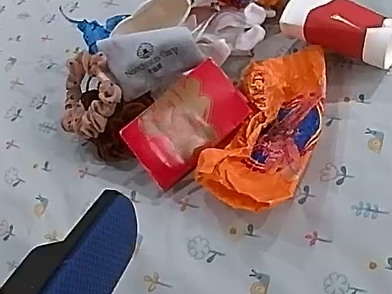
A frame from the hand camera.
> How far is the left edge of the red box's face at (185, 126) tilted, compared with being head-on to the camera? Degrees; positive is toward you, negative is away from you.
5
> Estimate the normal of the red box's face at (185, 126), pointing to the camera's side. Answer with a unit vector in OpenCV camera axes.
(0.11, 0.03, -0.99)
